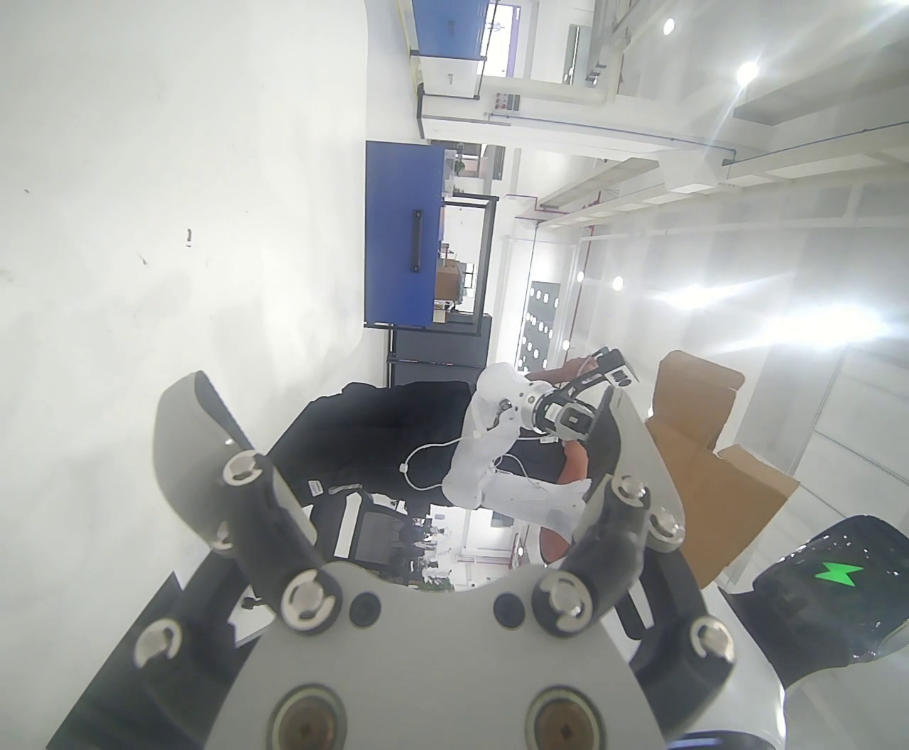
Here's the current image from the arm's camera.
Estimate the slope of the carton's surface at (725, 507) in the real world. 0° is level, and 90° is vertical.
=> 39 degrees.
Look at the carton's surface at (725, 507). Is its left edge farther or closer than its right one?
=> Farther.
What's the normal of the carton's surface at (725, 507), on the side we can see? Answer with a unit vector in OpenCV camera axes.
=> [-0.74, -0.35, -0.57]
